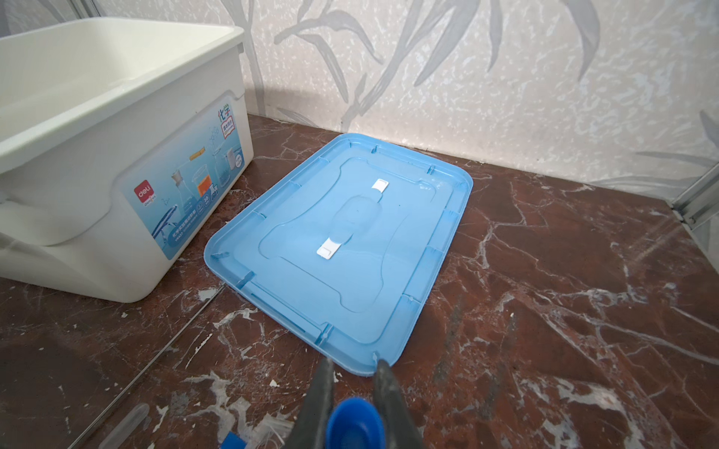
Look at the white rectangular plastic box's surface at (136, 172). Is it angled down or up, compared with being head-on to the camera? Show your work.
Normal (right, down, forward): x=0.97, y=0.22, z=0.00
Result: down
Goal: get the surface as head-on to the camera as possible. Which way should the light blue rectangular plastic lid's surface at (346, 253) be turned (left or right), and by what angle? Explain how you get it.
Normal (right, down, forward): x=0.05, y=-0.69, z=-0.72
Result: turn it left by 1 degree
